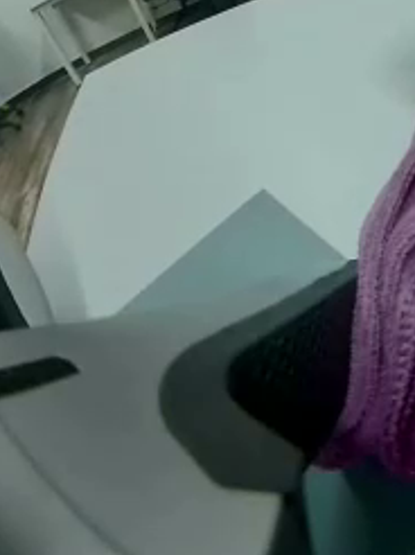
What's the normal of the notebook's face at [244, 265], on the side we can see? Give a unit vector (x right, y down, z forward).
x=-0.54, y=-0.43, z=-0.73
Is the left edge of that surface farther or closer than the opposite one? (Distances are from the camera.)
Farther.
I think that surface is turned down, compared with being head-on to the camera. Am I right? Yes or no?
No.
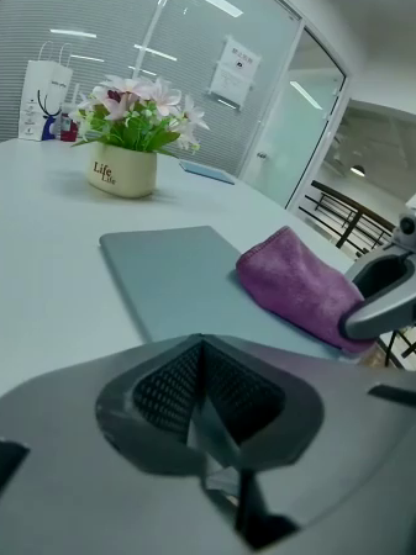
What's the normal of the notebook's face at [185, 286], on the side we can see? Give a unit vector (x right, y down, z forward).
x=0.35, y=-0.70, z=-0.62
